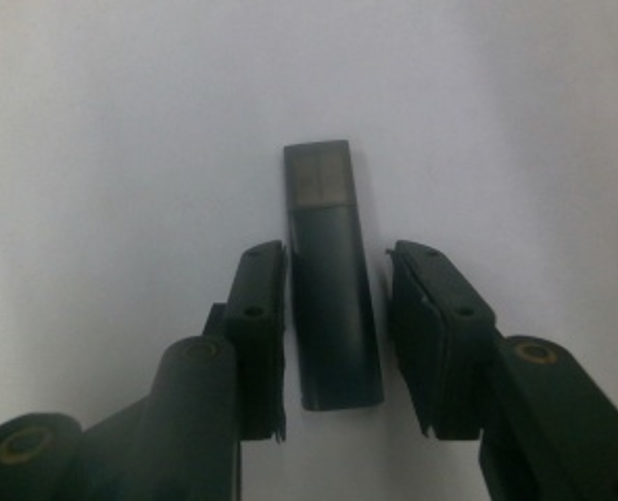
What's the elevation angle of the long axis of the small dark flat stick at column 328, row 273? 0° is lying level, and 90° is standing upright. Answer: 2 degrees
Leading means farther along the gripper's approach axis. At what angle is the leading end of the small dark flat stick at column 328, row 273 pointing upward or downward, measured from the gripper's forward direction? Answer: upward by 65 degrees
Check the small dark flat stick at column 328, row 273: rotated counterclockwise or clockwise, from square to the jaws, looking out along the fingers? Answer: counterclockwise
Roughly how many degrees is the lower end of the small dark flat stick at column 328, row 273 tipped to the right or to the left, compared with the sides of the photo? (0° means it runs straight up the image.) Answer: to the right by 8 degrees
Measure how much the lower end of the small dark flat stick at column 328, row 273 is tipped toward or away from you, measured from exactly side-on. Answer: toward me by 4 degrees
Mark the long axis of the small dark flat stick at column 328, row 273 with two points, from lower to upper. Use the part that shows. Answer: column 347, row 408 and column 310, row 142
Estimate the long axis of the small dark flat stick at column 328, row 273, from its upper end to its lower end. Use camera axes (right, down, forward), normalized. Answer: x=0.13, y=0.98, z=-0.12
